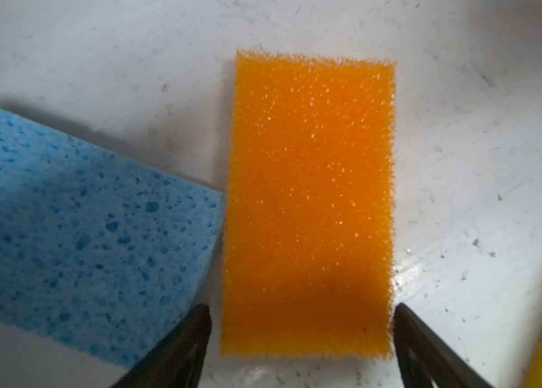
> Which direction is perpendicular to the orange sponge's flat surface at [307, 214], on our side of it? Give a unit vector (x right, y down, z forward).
(-0.07, -0.05, -1.00)
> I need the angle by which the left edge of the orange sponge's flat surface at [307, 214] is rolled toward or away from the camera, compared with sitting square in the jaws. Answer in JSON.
{"direction": "toward", "degrees": 3}
